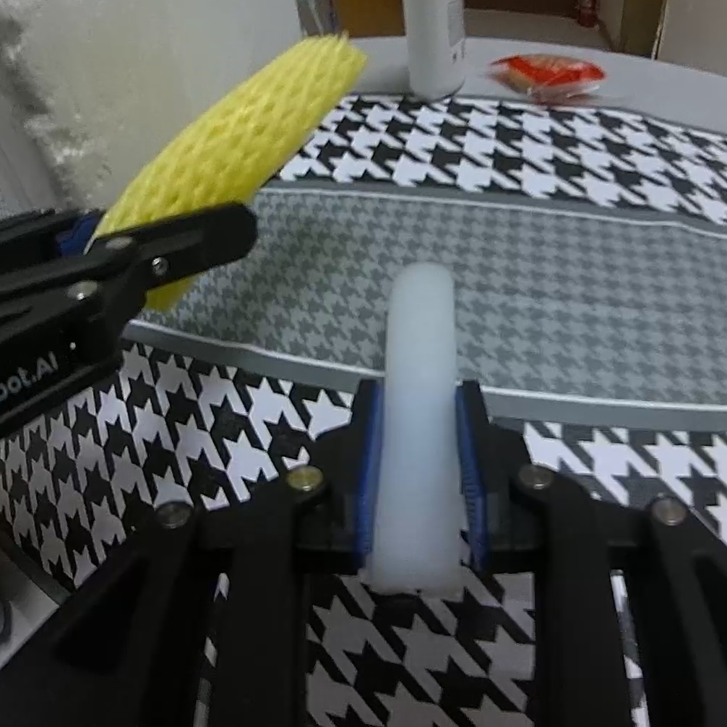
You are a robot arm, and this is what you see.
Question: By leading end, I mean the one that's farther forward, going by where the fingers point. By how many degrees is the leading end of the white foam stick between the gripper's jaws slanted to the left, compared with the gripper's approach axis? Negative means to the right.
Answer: -1

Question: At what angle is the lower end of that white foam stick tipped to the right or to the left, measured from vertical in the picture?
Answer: To the left by 1°

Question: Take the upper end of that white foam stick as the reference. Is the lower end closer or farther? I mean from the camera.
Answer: Closer

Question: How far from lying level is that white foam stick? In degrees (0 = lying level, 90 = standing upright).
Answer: 0°

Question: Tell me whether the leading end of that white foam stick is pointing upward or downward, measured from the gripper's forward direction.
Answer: Upward

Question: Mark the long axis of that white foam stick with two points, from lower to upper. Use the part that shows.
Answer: column 418, row 595 and column 421, row 263

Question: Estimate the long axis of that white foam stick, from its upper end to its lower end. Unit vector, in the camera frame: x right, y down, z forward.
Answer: [-0.08, 0.85, -0.51]

